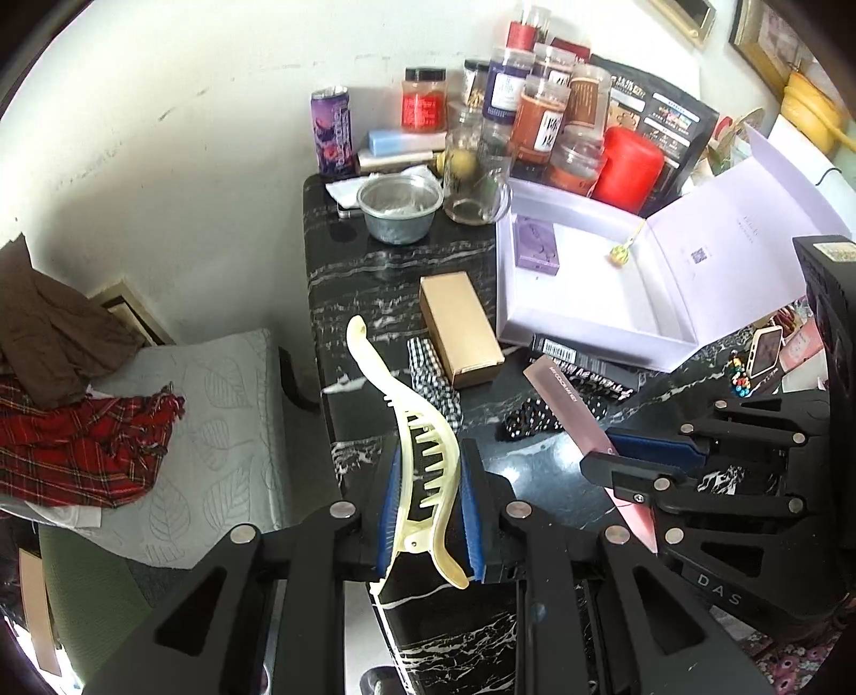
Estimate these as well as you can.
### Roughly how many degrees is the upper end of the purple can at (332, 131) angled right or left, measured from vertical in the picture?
5 deg left

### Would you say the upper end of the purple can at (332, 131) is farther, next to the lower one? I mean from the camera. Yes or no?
no

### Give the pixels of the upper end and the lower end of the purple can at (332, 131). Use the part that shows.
(329, 86) and (336, 176)

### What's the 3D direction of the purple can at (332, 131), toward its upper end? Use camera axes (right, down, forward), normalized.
(0.08, -0.53, -0.84)

